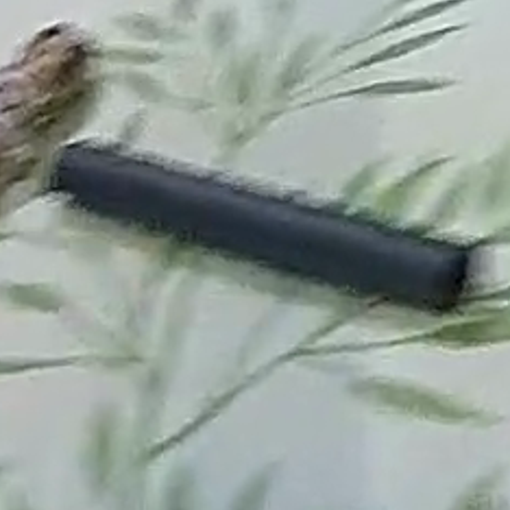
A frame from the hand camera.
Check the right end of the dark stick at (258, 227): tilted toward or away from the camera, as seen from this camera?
Toward the camera
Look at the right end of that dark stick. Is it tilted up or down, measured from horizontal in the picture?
Down
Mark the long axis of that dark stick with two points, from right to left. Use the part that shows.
(468, 287) and (52, 163)
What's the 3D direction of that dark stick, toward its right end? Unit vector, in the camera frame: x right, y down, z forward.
[0.76, 0.22, -0.61]
